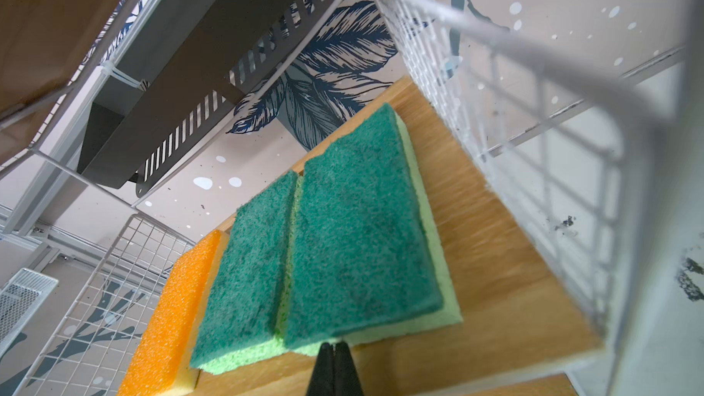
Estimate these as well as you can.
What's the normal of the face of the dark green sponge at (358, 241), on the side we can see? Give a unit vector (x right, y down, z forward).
[-0.54, -0.55, -0.63]
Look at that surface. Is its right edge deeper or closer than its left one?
closer
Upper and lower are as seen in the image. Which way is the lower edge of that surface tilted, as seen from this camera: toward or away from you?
toward
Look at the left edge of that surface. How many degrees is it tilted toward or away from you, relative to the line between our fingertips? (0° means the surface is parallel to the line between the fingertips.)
away by 36 degrees
